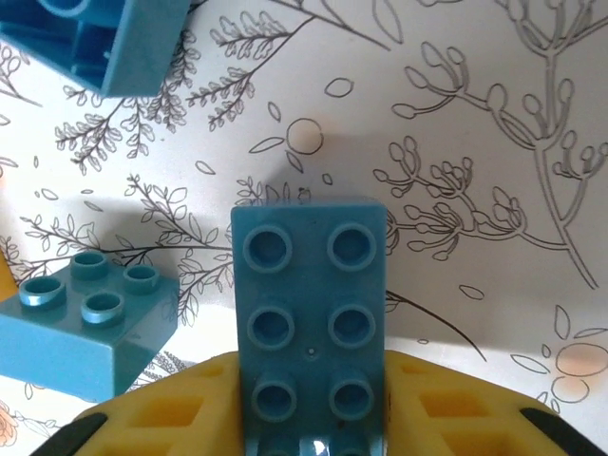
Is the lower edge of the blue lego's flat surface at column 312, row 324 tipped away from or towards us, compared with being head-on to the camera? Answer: away
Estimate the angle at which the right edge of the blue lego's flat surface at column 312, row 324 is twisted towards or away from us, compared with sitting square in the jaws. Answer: 1 degree towards
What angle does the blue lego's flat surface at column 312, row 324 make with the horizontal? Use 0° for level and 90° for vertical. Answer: 14 degrees
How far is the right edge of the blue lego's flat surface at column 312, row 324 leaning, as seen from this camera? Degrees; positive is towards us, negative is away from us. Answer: 0
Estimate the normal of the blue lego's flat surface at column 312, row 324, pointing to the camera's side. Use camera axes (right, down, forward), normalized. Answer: x=-0.02, y=0.14, z=-0.99
